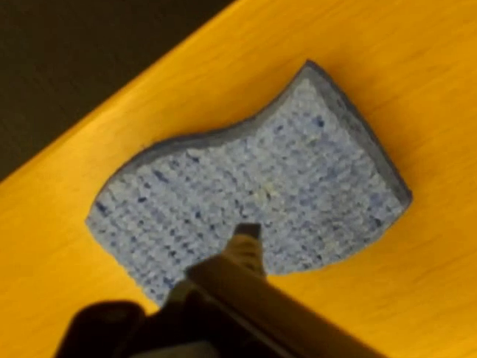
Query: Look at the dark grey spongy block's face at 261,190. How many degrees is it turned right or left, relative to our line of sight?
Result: 15 degrees left.
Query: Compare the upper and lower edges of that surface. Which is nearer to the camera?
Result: The upper edge.
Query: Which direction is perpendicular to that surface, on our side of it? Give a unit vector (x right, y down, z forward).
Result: (-0.27, 0.40, -0.88)
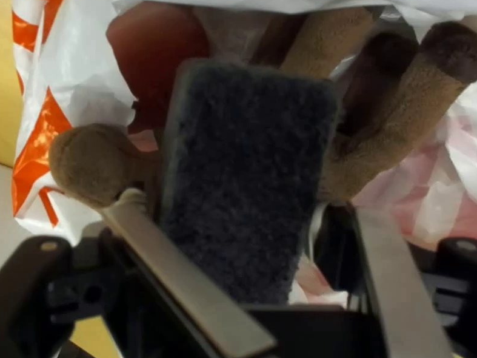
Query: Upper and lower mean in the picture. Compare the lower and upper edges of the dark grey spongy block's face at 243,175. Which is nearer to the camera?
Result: The upper edge.
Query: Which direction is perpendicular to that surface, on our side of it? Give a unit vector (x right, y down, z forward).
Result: (0.26, 0.29, -0.92)
